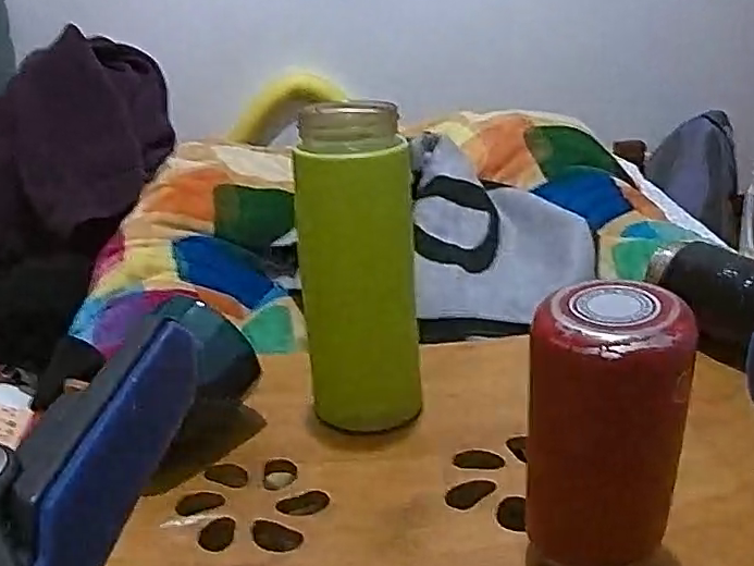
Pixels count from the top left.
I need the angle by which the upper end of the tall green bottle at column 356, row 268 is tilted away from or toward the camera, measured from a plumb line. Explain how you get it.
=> Ends: upper column 346, row 102; lower column 371, row 432
Axis, lower to upper (right, down, forward): [-0.06, -0.92, -0.39]
Up: [-0.05, -0.91, -0.40]
Result: 1° away from the camera
